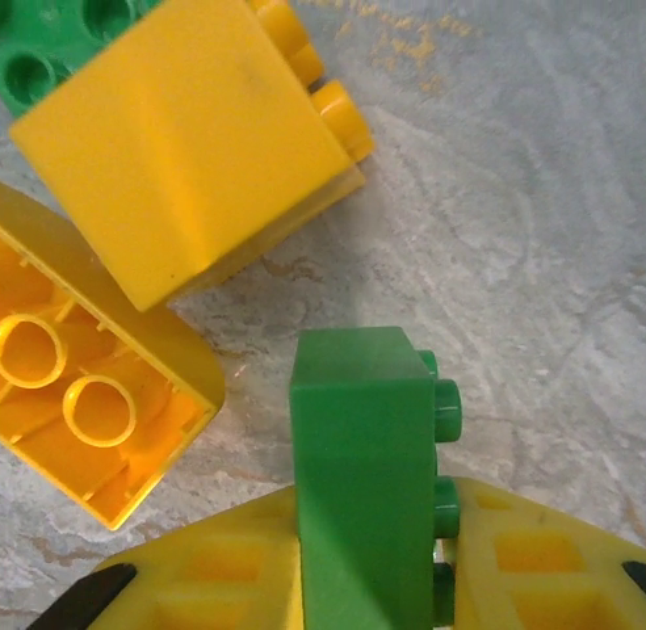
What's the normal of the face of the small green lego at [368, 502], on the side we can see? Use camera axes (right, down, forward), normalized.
[-0.01, 0.17, -0.98]

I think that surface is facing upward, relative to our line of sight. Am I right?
No

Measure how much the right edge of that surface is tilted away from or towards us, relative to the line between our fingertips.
Away by 5°

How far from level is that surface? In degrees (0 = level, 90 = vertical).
8°

